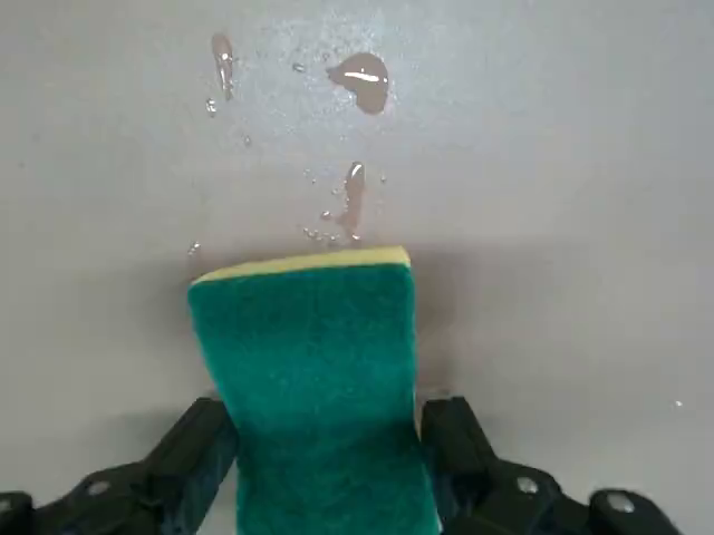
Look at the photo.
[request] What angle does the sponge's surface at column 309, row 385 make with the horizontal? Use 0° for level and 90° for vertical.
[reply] 3 degrees.
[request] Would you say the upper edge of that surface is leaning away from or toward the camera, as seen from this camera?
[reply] Toward.
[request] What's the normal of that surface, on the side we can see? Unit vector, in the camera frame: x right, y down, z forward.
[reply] (0.05, 0.21, -0.98)
